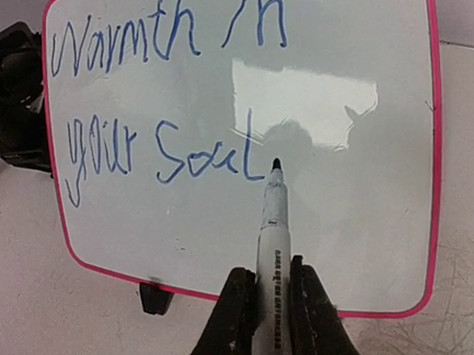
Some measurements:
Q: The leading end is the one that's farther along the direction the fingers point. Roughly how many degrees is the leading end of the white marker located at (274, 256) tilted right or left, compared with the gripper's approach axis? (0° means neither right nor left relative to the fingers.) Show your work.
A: Ends: upper (277, 158); lower (270, 354)
Axis, lower to upper (right, down, forward): (0.11, -0.57, 0.81)
Fingers: (0.07, -0.63, 0.77)
Result: Right by 2°.
